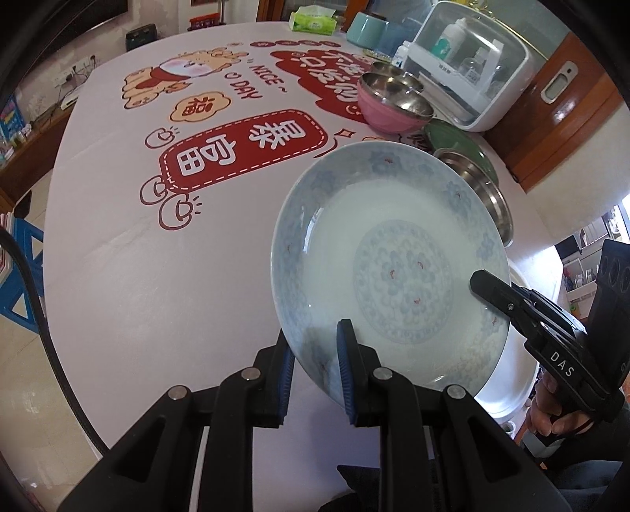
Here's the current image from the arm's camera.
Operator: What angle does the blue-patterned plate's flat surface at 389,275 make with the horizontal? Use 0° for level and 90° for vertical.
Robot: 10 degrees
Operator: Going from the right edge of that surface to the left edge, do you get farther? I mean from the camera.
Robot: nope
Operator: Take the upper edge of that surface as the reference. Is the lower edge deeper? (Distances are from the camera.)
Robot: nope
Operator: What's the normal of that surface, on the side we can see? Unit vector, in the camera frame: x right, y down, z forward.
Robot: x=0.26, y=-0.23, z=-0.94
